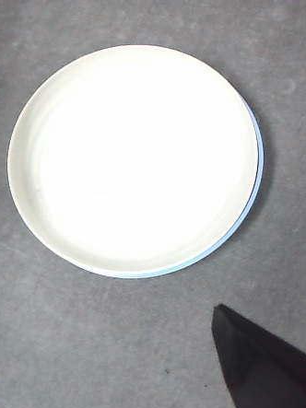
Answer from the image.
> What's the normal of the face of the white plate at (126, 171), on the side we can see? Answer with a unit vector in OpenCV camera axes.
x=-0.07, y=-0.33, z=-0.94
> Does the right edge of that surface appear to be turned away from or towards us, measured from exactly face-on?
towards
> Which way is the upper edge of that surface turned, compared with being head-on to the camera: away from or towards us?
away
